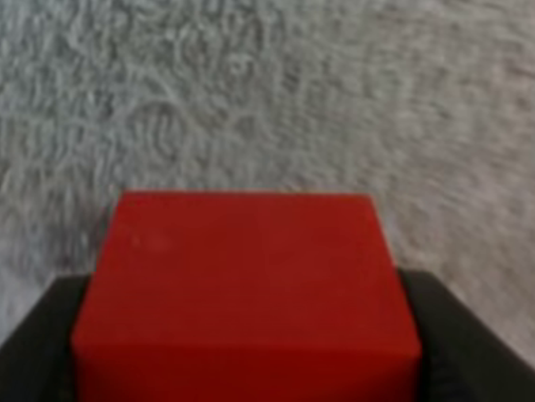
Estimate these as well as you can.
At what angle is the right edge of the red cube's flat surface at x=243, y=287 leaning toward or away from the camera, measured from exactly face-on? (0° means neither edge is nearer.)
Away by 2°
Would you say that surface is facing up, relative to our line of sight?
Yes
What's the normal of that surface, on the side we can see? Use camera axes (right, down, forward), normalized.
(0.03, -0.84, -0.54)
